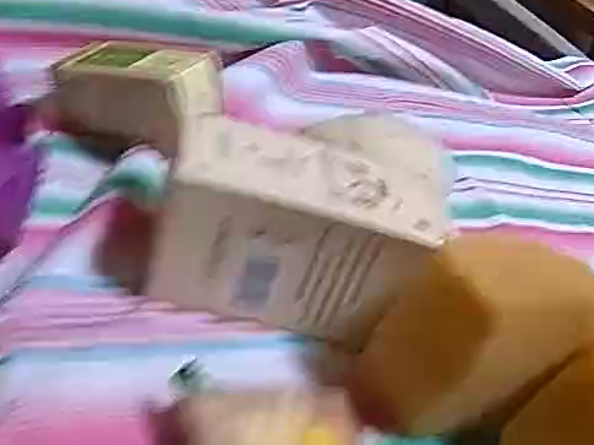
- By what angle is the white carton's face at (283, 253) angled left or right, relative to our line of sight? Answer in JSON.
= {"direction": "right", "degrees": 6}
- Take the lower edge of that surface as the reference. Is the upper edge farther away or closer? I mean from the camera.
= closer
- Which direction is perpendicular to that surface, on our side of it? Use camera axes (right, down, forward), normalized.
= (0.11, 0.47, -0.87)
